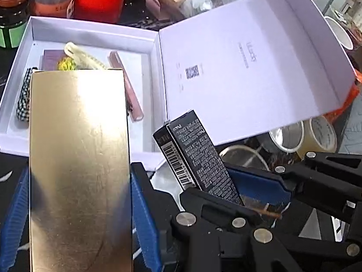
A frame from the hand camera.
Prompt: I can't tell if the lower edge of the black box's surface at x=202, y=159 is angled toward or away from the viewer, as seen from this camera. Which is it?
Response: Toward the viewer

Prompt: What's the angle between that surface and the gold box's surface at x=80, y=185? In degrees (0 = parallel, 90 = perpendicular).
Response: 12 degrees

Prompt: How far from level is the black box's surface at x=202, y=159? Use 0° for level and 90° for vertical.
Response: 14 degrees

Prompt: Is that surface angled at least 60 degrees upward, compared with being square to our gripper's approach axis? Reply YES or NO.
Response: NO

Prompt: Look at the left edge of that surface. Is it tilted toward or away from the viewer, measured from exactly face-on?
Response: Toward the viewer

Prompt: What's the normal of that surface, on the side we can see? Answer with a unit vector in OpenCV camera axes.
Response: [0.54, -0.26, -0.80]

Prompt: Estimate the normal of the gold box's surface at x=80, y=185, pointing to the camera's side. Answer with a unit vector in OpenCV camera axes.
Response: [0.38, -0.17, -0.91]

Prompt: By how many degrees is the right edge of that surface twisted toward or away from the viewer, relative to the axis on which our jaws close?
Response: 0 degrees

